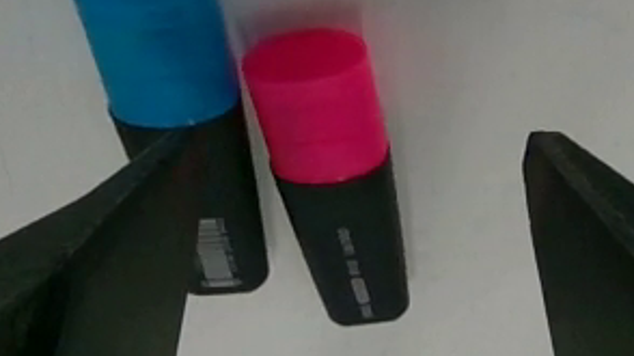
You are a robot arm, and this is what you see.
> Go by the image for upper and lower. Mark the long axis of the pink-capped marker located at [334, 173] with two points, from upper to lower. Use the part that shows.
[297, 29] and [374, 324]
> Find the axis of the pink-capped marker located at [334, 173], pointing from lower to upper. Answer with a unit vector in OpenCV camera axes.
x=-0.18, y=-0.59, z=-0.79
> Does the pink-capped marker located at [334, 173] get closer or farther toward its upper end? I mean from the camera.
closer
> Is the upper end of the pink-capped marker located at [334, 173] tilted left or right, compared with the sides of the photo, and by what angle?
15 degrees left
